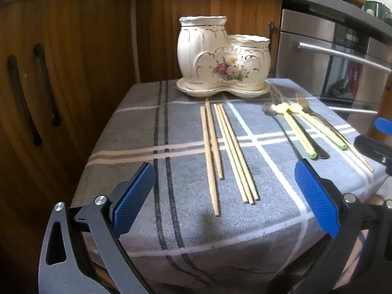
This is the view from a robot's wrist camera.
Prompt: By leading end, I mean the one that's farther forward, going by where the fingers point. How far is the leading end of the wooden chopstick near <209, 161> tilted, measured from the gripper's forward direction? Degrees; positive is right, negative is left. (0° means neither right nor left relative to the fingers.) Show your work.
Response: Ends: upper <202, 106>; lower <217, 216>
Axis, lower to upper (right, down, forward): [-0.03, -0.66, 0.75]
Fingers: [0.15, -0.44, 0.89]
Result: -9

